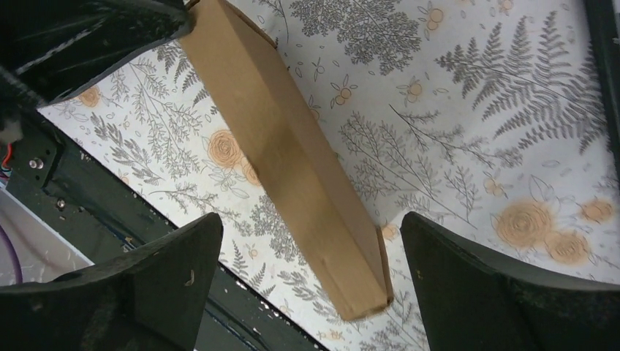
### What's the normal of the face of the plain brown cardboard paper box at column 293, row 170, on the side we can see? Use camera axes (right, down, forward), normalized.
(-0.07, 0.12, -0.99)

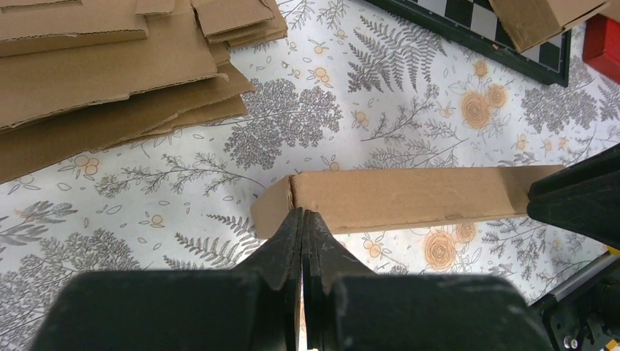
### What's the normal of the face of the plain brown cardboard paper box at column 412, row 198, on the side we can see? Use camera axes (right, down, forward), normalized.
(0.30, -0.24, -0.92)

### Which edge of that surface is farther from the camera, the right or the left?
the right edge

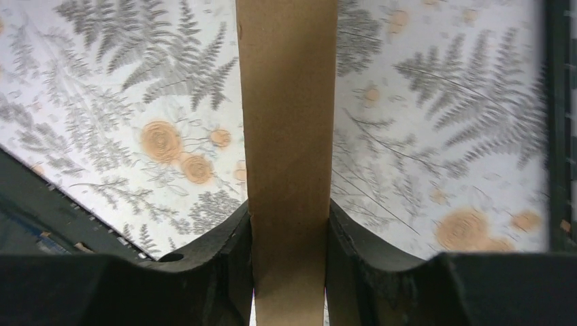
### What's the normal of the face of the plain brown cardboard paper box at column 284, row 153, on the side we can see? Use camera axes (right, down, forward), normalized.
(0.04, 0.34, -0.94)

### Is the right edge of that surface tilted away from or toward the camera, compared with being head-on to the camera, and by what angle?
away from the camera by 1 degree

